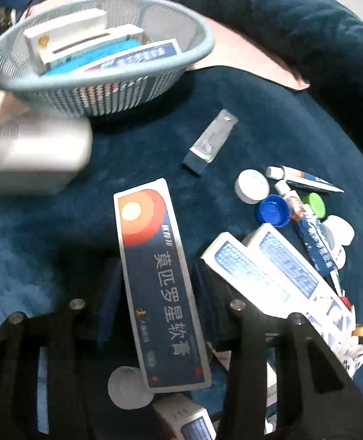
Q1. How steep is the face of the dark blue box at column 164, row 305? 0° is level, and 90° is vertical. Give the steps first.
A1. Normal (right, down, forward): (-0.14, -0.42, -0.90)
Up: (0.22, -0.31, -0.92)
Result: 21°

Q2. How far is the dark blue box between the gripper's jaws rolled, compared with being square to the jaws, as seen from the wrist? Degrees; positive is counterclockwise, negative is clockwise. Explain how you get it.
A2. Ends: upper column 138, row 182; lower column 179, row 394
Axis, lower to upper (right, down, forward): (-0.24, -0.87, 0.44)
Fingers: (-0.13, -0.27, 0.95)
Result: 14

